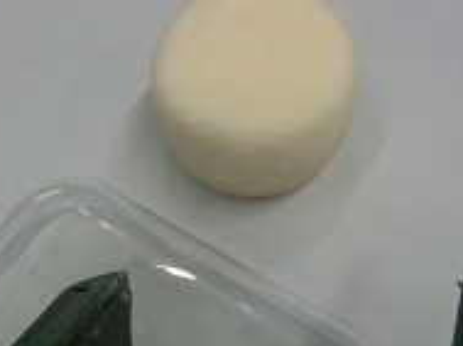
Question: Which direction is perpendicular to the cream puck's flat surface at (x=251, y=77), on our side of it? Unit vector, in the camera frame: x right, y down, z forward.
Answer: [-0.07, -0.52, -0.85]

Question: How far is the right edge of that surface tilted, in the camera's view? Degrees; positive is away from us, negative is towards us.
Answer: -3

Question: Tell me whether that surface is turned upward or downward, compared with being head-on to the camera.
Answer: upward

